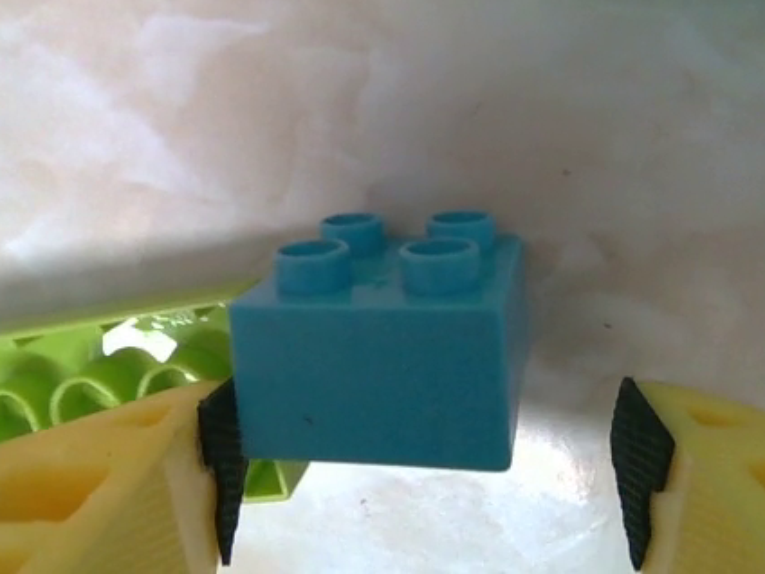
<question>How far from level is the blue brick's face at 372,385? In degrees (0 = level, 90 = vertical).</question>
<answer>1 degree</answer>
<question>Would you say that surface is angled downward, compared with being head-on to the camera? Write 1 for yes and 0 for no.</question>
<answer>1</answer>
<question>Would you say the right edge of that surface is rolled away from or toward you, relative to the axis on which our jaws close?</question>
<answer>toward me</answer>
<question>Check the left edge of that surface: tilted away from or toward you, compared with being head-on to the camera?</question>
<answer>away from me</answer>
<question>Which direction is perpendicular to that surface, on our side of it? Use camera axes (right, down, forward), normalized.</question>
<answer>[-0.27, 0.31, -0.91]</answer>
